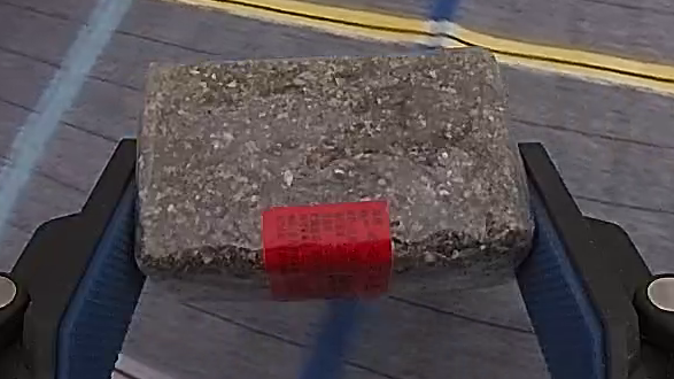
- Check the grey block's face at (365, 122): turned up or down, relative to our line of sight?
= up
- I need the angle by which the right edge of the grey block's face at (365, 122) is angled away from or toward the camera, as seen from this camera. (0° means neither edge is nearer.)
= 7° away from the camera
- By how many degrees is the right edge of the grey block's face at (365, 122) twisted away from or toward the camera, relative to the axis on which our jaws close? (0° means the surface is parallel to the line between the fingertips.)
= 3° away from the camera
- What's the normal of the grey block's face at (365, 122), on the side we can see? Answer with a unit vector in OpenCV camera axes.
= [0.07, -0.36, -0.93]
